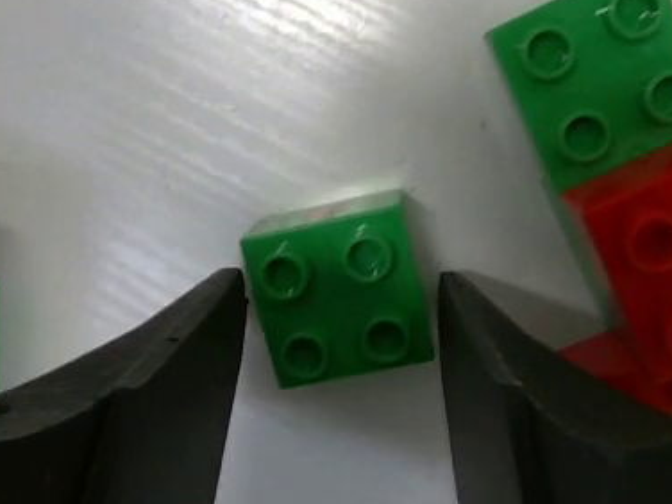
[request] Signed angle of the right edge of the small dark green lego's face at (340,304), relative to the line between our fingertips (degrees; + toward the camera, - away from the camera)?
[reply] 2
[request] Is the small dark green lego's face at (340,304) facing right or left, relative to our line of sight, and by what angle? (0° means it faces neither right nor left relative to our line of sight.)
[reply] Left by 5 deg.
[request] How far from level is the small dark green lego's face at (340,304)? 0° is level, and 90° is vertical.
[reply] 1 deg.
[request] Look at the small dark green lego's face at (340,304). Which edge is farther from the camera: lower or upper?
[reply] Lower.
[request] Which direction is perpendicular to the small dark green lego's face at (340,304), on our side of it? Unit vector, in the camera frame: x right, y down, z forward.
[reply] (-0.09, 0.26, -0.96)
